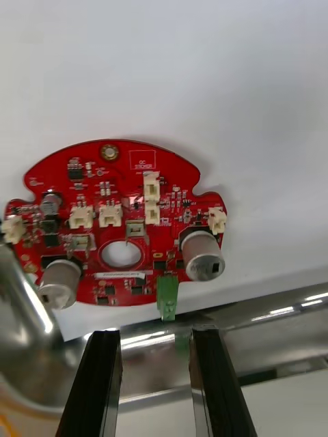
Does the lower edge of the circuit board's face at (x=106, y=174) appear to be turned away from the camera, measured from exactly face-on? Yes
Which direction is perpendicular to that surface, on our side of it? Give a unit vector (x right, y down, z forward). x=0.13, y=0.58, z=-0.81
